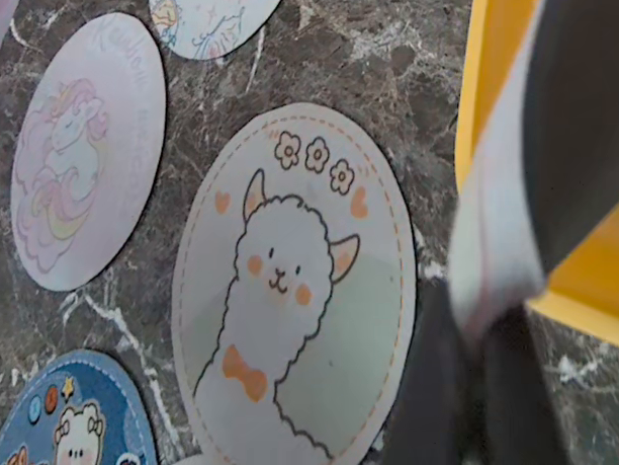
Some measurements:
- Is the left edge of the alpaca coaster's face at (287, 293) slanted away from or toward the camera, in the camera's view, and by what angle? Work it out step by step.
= Normal (right, down, forward): [-0.66, 0.02, -0.75]
Result: away by 43°
